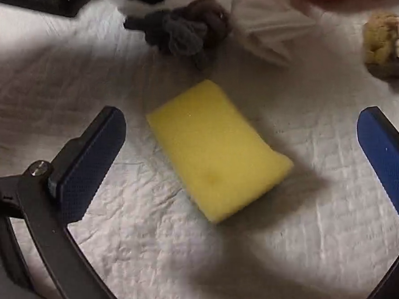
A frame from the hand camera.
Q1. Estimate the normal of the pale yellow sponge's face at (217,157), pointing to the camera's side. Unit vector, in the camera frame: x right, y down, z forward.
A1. (-0.14, -0.33, -0.94)

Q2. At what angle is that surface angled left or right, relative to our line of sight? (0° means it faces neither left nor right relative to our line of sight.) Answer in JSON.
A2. {"direction": "left", "degrees": 5}

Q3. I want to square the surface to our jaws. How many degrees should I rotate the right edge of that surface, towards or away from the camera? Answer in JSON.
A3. {"turn": "away", "degrees": 1}

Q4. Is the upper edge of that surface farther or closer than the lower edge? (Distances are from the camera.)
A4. Farther.

